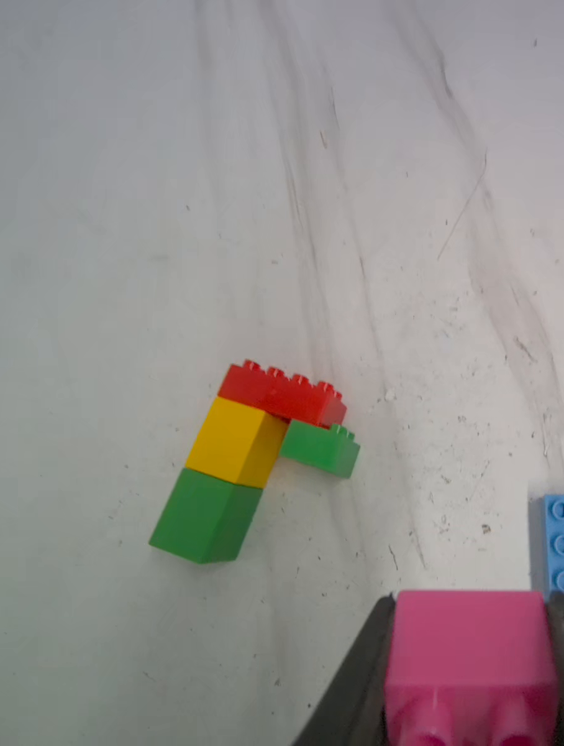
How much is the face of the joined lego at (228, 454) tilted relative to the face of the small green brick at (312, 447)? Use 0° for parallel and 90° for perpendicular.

10 deg.

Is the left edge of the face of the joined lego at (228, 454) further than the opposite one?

Yes.

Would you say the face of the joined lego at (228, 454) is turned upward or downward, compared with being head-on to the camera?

Upward.

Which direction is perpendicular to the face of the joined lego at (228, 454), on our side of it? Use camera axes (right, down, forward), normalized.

(-0.38, -0.32, -0.87)

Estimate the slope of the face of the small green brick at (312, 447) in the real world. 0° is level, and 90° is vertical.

11 deg.

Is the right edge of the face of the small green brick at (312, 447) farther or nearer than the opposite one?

Nearer.

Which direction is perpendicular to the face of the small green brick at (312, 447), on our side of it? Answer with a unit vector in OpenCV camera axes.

(-0.40, -0.14, -0.90)

